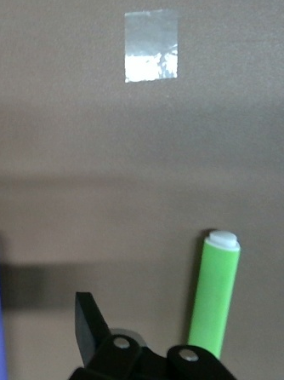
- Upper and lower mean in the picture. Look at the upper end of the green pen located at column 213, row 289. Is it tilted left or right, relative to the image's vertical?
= right
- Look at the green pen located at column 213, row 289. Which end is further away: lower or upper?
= the lower end
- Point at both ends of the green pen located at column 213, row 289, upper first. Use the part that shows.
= column 224, row 230 and column 202, row 352
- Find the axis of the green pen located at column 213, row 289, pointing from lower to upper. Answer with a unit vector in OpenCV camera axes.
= x=0.10, y=-0.96, z=-0.27
